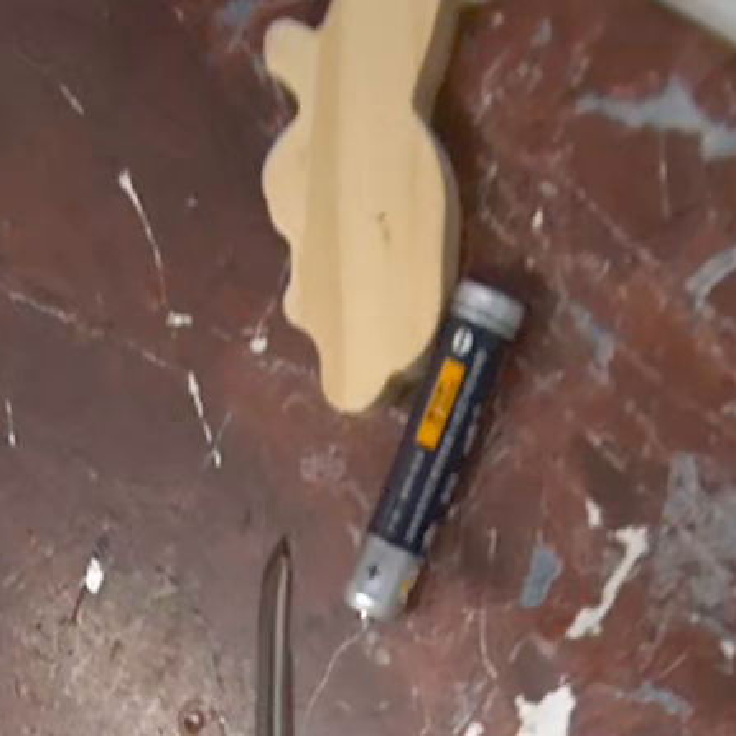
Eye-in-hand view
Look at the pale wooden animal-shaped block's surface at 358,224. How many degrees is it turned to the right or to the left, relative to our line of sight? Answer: 22 degrees to the left.
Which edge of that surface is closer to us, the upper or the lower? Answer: The lower edge.
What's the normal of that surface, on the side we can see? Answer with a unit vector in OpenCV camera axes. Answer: (-0.35, -0.14, -0.93)
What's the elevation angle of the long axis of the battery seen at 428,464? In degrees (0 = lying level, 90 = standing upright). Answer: 0 degrees.
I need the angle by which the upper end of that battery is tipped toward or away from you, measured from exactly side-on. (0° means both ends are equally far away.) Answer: 2 degrees toward me.
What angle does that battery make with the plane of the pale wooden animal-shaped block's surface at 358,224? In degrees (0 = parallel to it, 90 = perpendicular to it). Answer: 1 degree.
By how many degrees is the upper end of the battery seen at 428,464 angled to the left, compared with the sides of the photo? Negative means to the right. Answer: -22
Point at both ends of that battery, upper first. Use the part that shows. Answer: 497,288 and 366,620
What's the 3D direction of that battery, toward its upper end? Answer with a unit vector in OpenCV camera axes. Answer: (0.38, -0.92, 0.00)
